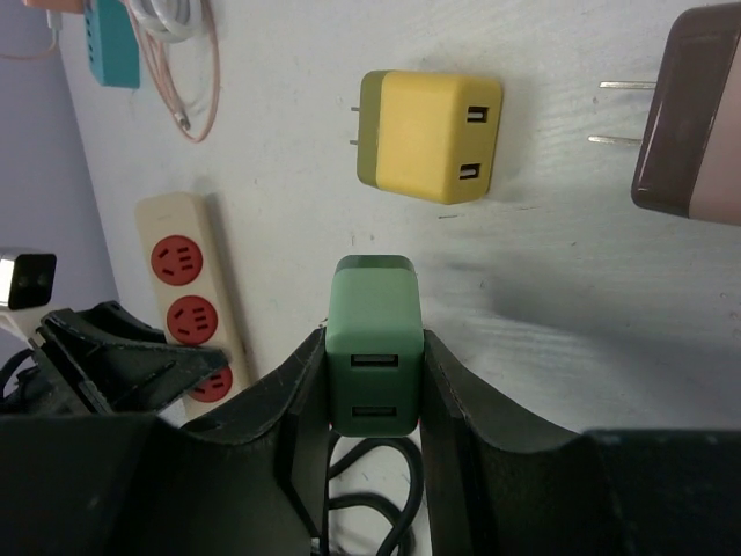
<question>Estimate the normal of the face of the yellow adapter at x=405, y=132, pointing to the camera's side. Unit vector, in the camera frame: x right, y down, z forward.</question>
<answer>x=-0.72, y=0.23, z=-0.65</answer>
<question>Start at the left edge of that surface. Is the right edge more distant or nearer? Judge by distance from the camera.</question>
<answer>nearer</answer>
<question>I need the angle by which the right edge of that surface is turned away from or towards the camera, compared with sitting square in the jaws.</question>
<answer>towards by 45 deg</answer>
